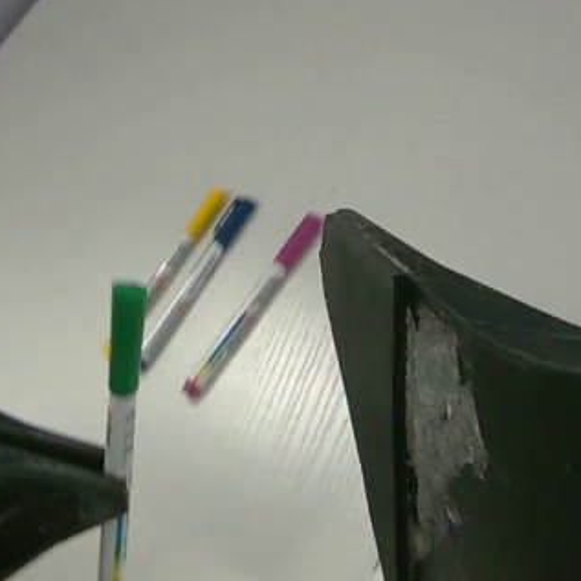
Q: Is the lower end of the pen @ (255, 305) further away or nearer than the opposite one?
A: Nearer.
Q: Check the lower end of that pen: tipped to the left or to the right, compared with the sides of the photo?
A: Left.
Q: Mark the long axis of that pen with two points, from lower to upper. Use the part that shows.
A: (191, 397) and (317, 215)
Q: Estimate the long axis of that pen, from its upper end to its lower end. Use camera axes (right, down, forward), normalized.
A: (-0.55, 0.80, -0.23)
